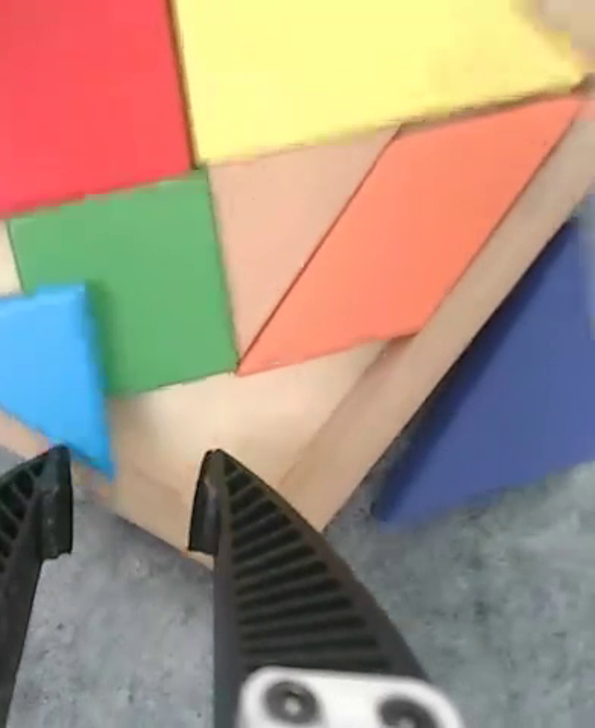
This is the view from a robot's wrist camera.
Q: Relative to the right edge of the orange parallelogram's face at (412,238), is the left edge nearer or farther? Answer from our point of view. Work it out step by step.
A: Normal (right, down, forward): (0.31, 0.22, -0.92)
Result: Nearer
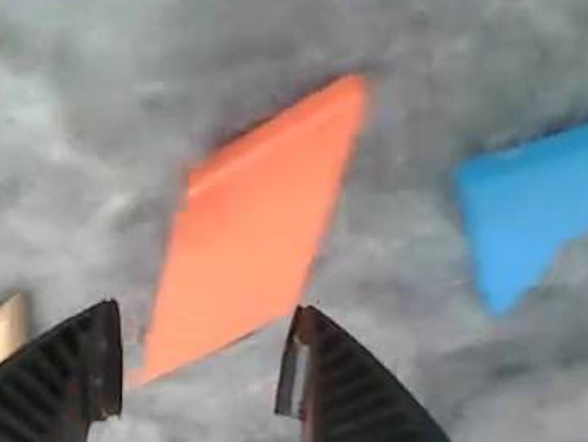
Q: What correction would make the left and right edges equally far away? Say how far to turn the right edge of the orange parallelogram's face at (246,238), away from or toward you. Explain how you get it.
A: Normal (right, down, forward): (0.12, 0.60, -0.79)
Result: Turn it toward me by 5 degrees
